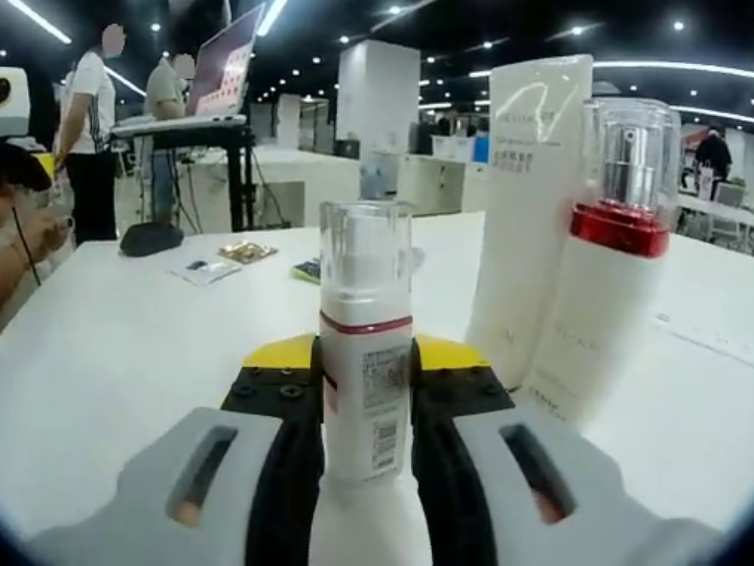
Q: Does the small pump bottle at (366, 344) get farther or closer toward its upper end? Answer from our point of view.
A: closer
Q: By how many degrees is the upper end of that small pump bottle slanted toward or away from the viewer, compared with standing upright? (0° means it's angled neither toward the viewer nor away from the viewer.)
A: 11 degrees away from the viewer
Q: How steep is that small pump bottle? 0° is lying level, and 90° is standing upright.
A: 79 degrees
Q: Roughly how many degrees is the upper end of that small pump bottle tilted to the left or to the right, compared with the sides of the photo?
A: 1 degree to the left
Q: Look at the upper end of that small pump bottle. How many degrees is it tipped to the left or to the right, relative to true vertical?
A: 4 degrees to the left
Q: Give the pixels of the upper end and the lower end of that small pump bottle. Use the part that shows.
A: (365, 201) and (368, 483)
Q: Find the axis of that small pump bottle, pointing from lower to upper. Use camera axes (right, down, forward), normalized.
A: x=-0.01, y=-0.96, z=-0.27
